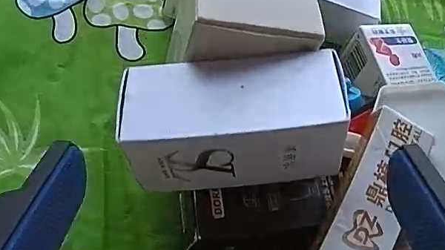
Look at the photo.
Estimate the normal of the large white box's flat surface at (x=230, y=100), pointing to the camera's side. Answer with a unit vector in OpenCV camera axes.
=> [-0.10, -0.54, -0.84]
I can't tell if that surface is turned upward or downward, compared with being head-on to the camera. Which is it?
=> Up
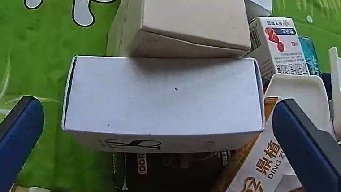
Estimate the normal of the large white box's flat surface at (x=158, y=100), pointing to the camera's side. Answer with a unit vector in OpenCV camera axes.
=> [0.05, -0.35, -0.94]
